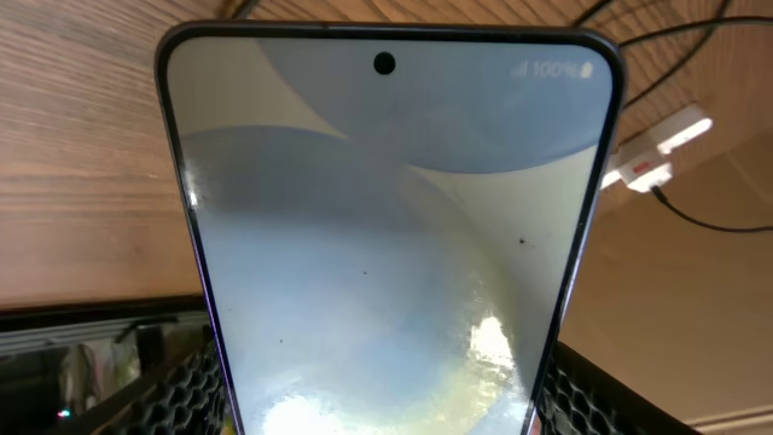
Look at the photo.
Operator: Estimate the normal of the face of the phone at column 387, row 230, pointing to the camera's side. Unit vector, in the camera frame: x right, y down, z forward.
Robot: x=-0.04, y=0.42, z=-0.91
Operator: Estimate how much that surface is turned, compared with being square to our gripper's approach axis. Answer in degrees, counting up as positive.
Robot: 1
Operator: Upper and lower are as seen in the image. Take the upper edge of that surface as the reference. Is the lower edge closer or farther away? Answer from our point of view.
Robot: Farther away.
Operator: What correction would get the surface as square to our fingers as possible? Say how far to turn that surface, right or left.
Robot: Turn it 2 degrees right.
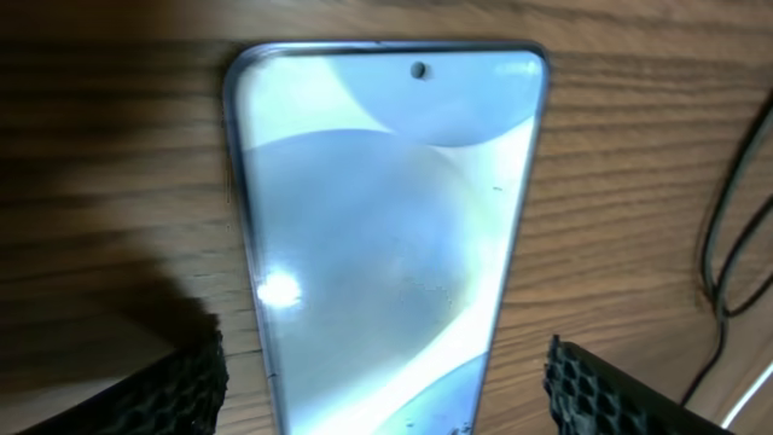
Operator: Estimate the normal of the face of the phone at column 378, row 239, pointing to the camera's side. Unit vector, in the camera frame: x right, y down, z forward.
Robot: x=0.44, y=0.44, z=-0.78
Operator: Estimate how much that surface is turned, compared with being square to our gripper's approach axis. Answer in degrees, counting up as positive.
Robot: -3
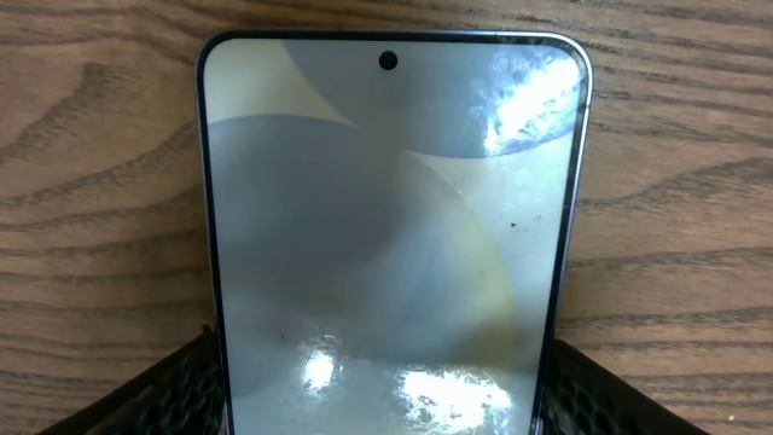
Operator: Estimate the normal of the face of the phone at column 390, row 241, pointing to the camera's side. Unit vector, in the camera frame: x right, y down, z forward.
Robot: x=-0.04, y=0.25, z=-0.97
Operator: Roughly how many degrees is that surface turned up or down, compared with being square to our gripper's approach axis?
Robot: 12 degrees up.
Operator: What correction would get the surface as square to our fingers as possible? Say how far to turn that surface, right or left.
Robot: Turn it 2 degrees right.
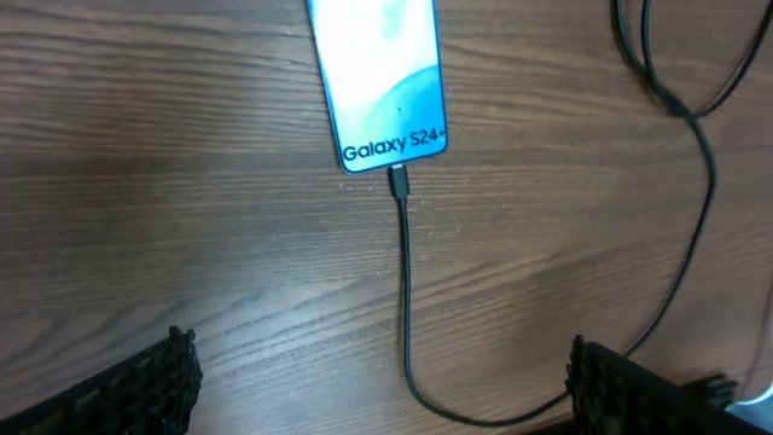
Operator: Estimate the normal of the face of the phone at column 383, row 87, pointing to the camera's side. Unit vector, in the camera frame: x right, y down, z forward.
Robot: x=0.30, y=0.31, z=-0.90
